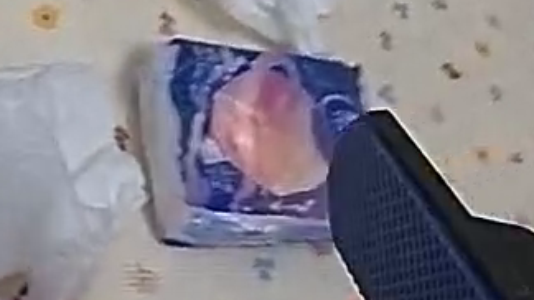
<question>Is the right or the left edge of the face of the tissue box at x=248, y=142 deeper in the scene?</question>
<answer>Right.</answer>
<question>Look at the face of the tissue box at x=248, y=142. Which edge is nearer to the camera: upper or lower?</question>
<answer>Lower.</answer>
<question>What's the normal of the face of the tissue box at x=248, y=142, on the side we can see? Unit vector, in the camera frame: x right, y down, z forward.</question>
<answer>[0.52, -0.42, -0.74]</answer>
